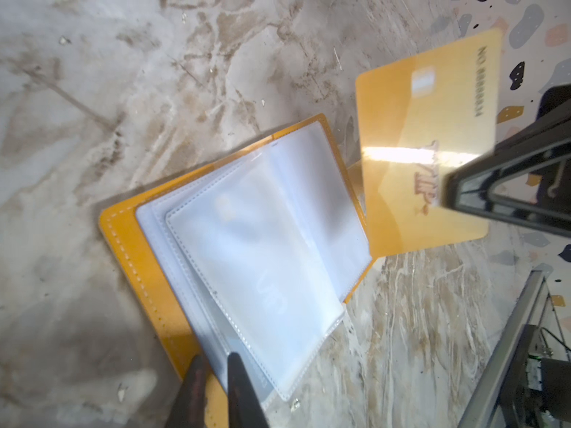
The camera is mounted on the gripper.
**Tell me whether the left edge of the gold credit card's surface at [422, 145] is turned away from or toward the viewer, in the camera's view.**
toward the viewer

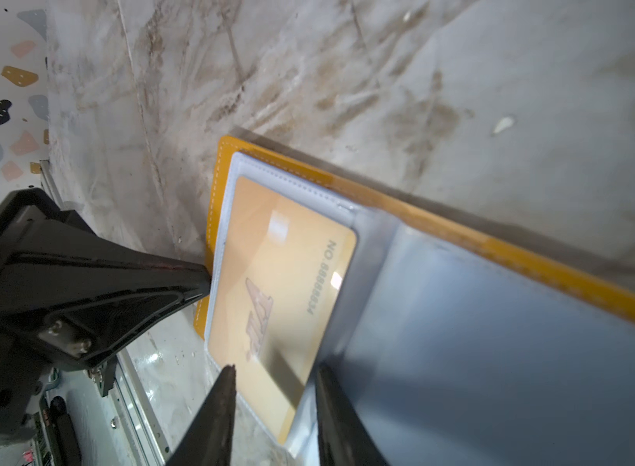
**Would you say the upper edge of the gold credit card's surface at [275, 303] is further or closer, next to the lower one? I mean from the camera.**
closer

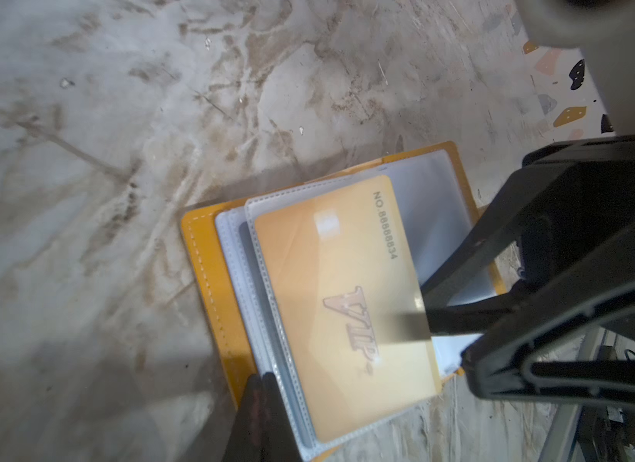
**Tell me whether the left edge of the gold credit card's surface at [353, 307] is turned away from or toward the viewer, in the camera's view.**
toward the viewer

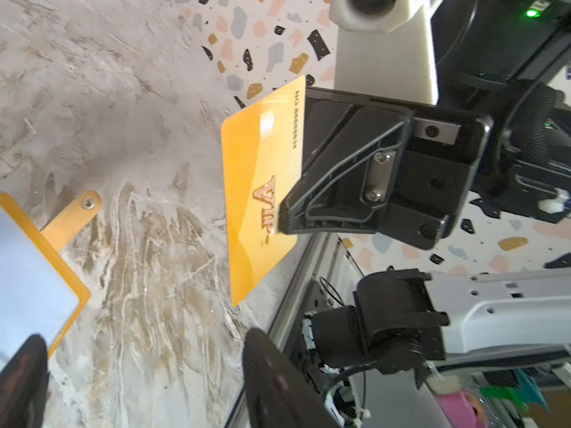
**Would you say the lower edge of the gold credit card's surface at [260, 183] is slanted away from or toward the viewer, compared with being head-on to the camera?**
away from the viewer

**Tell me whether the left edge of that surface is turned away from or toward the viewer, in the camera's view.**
toward the viewer

